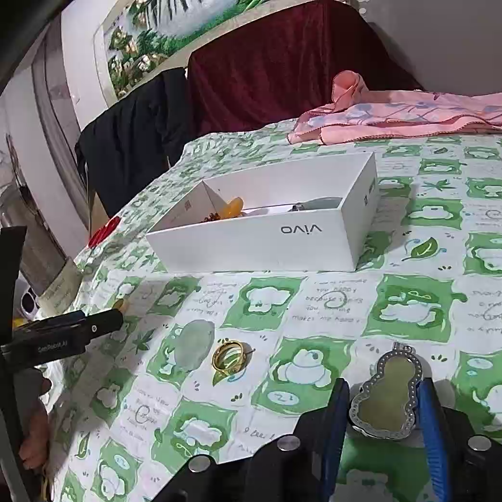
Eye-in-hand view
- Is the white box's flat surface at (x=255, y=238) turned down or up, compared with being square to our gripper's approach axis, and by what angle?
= down by 36°
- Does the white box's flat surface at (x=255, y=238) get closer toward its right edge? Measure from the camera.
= yes
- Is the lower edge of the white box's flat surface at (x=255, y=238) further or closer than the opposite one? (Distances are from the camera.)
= further
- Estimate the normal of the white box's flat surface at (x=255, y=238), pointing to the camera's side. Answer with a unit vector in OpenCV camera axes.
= x=-0.45, y=0.62, z=-0.64
